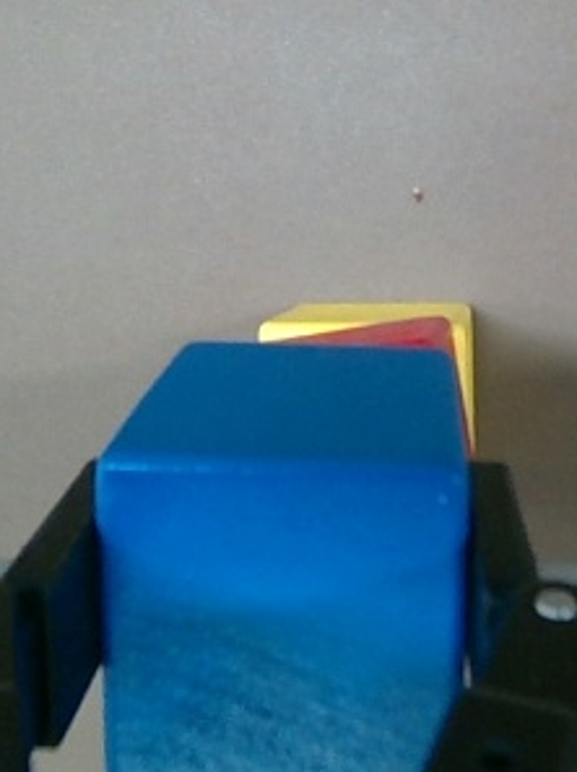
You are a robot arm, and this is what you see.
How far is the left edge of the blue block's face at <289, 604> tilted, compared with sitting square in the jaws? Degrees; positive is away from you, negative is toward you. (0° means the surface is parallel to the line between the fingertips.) 3
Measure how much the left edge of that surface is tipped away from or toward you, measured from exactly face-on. 7° away
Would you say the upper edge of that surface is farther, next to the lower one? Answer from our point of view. no
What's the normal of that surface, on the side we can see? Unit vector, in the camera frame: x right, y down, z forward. x=-0.12, y=0.26, z=-0.96
